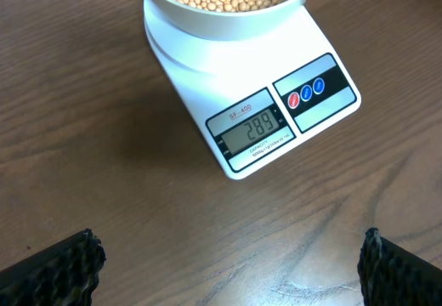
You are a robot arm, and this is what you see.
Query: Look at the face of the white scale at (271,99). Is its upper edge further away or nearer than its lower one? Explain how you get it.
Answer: Normal (right, down, forward): x=0.07, y=-0.08, z=-0.99
Result: further away
